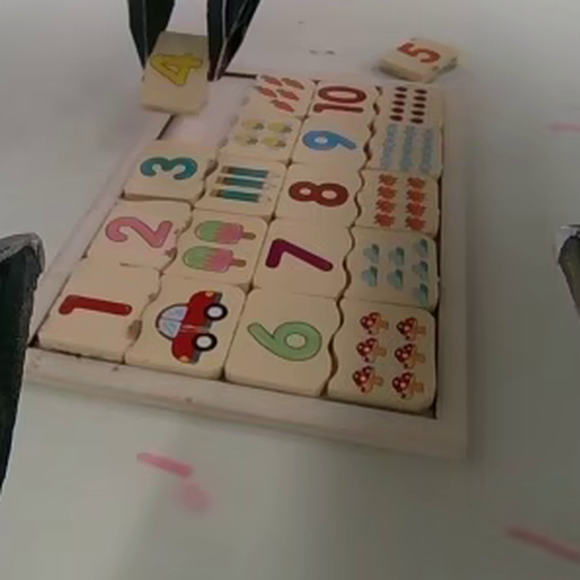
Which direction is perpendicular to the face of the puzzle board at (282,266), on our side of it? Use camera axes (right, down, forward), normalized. [0.04, -0.74, -0.68]
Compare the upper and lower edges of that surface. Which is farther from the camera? upper
